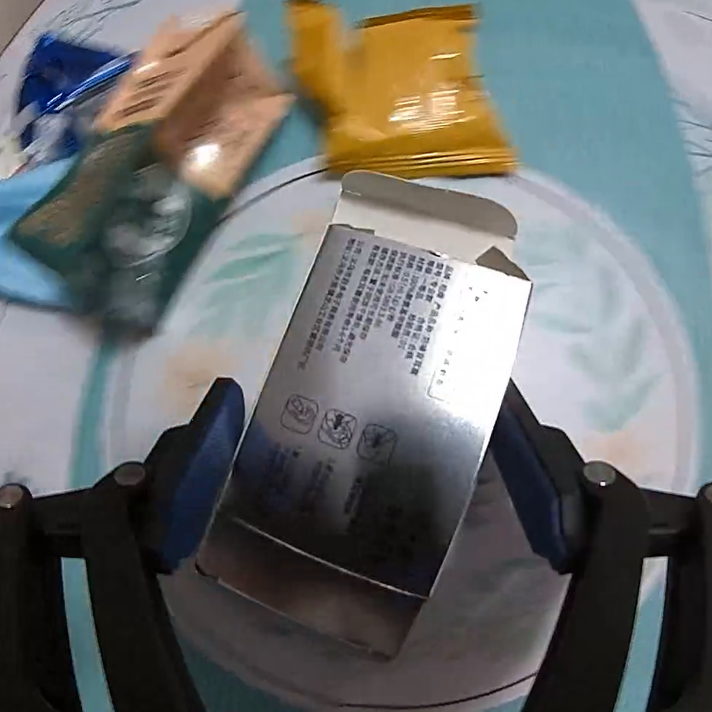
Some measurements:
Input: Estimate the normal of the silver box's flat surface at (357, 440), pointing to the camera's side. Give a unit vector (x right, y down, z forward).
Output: (-0.13, -0.25, -0.96)
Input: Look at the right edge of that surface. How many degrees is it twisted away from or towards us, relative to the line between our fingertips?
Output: towards by 7°
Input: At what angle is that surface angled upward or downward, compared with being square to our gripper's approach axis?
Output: up by 41°
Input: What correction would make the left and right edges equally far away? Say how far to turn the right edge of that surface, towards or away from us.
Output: turn it away from us by 7°
